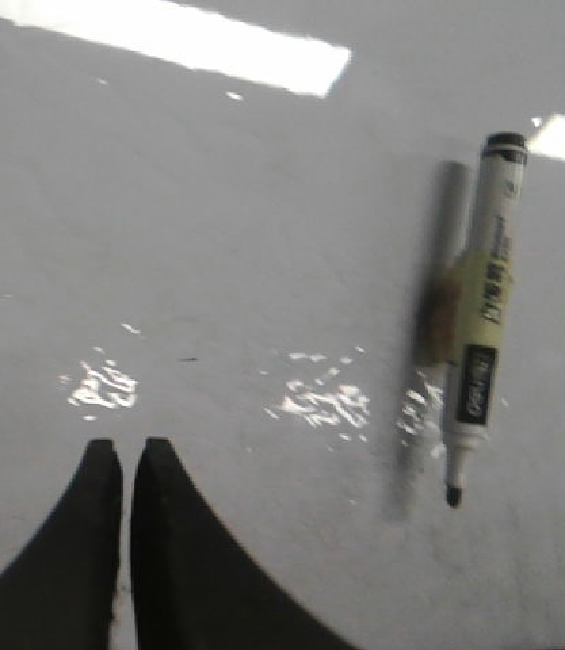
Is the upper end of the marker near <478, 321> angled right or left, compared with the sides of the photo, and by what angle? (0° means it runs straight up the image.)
right by 7 degrees

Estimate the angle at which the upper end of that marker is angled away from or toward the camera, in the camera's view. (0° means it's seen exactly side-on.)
away from the camera by 7 degrees

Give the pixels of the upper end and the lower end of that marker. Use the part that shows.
<503, 133> and <455, 508>

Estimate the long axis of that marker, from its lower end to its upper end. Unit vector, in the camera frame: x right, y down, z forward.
x=0.15, y=-0.99, z=0.08

